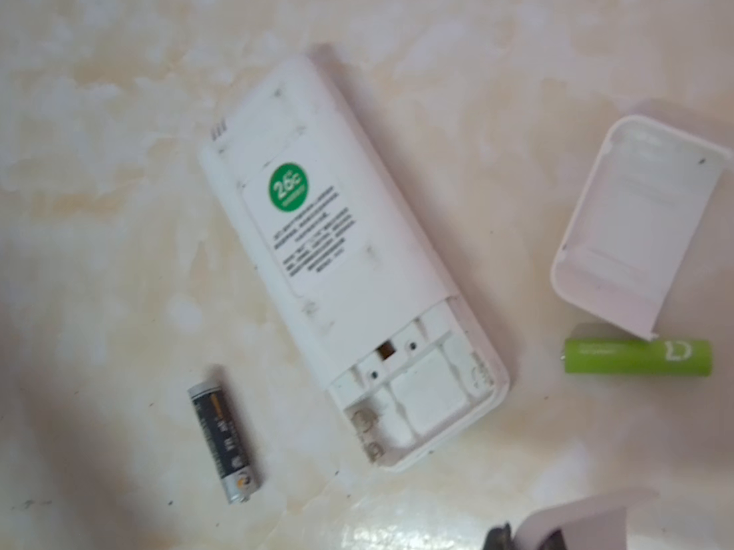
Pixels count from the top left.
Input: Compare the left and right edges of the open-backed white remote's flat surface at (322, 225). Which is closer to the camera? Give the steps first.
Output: Normal (right, down, forward): x=-0.50, y=-0.05, z=-0.86
Result: The right edge.
